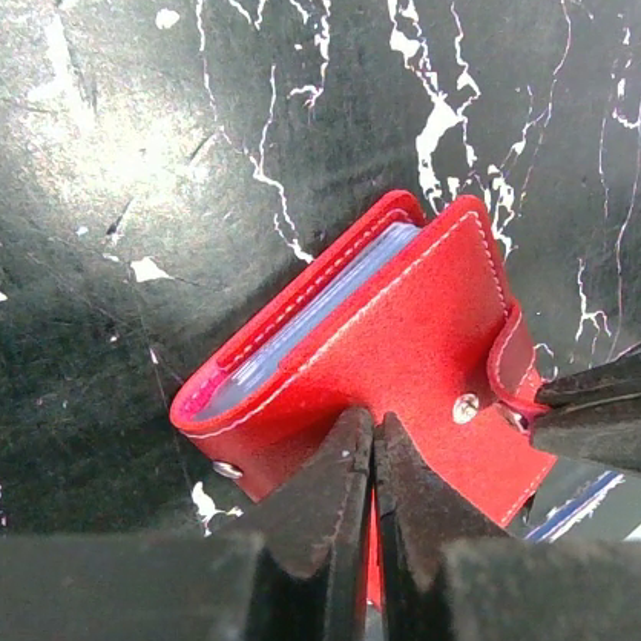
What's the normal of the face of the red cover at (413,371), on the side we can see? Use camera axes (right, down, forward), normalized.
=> [0.56, 0.35, -0.75]
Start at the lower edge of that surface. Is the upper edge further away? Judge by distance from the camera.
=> No
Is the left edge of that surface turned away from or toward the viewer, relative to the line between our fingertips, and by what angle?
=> Toward by 39°
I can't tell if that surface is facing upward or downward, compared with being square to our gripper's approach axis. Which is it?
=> Up
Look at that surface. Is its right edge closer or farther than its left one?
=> Farther
